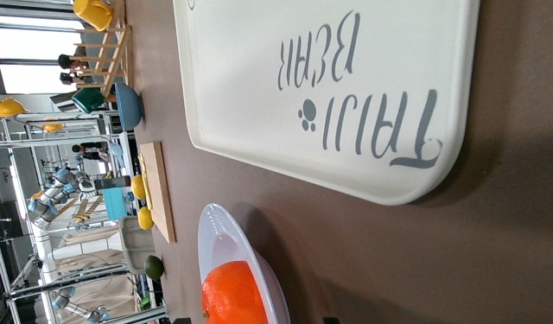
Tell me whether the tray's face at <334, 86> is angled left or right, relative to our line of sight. left
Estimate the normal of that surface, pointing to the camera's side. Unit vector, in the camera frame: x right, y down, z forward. (-0.89, 0.11, -0.45)
